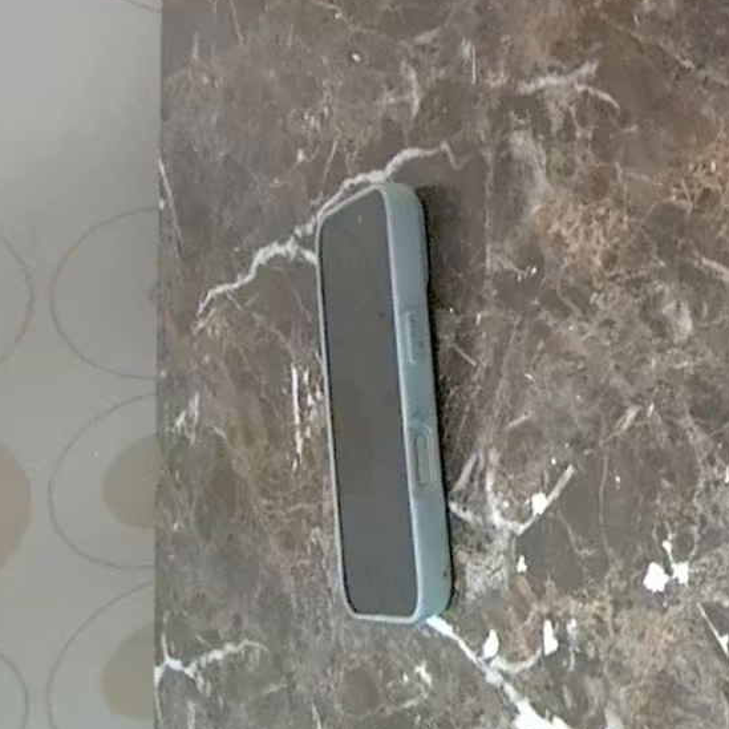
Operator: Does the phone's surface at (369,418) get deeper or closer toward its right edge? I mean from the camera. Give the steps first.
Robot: Normal (right, down, forward): [-0.94, 0.08, -0.32]
Result: Closer.
